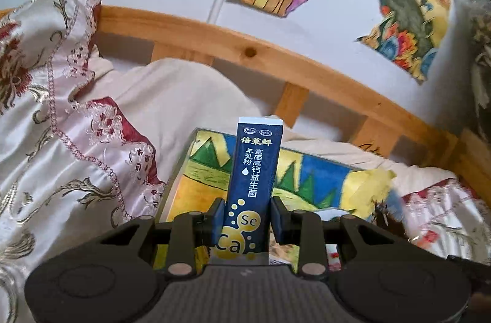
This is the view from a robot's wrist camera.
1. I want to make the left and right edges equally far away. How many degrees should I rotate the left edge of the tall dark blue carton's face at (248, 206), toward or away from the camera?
0 deg
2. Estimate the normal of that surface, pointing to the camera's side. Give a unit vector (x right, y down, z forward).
[-0.01, -0.23, -0.97]
